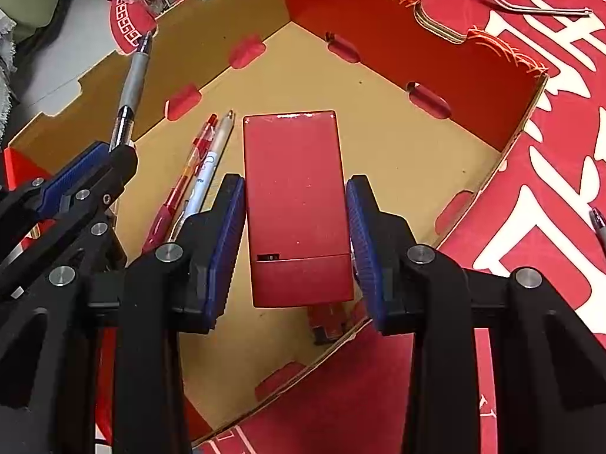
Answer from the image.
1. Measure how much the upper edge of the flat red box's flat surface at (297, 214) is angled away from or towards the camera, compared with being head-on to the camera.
Away by 4 degrees.
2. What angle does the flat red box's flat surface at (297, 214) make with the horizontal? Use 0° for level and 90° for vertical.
20 degrees.
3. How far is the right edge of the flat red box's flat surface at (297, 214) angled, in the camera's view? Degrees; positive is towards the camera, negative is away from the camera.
-3
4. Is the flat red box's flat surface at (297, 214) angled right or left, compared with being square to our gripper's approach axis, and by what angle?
Right by 3 degrees.
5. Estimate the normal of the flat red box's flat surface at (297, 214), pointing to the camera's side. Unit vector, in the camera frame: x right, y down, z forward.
[0.06, -0.04, -1.00]
